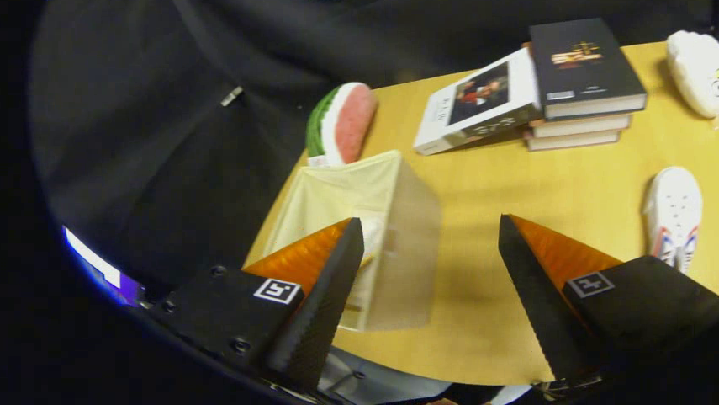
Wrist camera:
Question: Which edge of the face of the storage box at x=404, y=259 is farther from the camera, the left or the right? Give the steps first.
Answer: Normal (right, down, forward): (0.82, 0.00, -0.58)
Result: Right.

